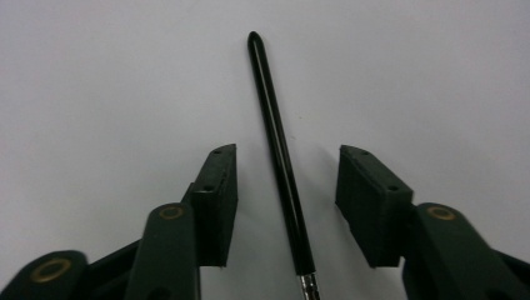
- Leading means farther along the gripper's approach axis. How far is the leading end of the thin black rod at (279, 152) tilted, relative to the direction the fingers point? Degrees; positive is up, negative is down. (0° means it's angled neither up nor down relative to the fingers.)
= 60
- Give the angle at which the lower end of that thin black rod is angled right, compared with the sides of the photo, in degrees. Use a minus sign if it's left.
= 12
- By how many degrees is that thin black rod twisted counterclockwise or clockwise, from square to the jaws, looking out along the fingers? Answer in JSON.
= {"direction": "counterclockwise", "degrees": 13}
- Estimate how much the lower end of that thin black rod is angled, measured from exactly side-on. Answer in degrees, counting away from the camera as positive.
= -13
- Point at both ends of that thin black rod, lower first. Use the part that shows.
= (305, 274) and (253, 31)
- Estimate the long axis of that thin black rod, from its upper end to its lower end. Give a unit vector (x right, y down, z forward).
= (0.20, 0.96, -0.20)
